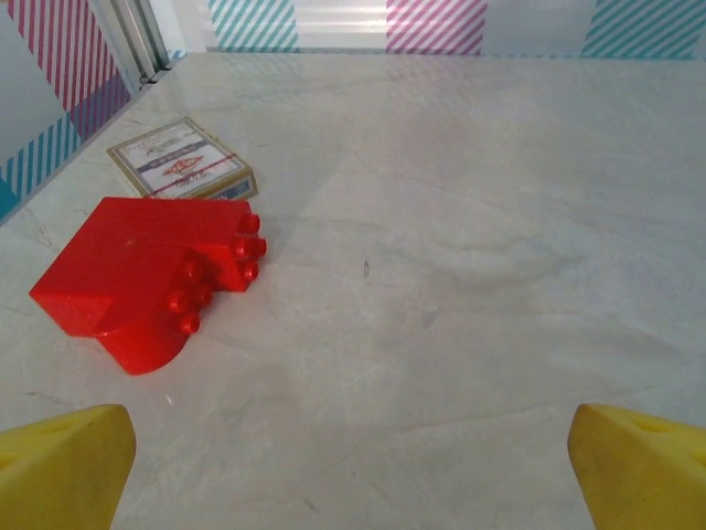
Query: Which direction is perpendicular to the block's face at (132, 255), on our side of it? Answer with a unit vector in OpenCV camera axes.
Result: [-0.04, -0.67, -0.74]
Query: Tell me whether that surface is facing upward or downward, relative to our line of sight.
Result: Up.
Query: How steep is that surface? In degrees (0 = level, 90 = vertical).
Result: 1°.
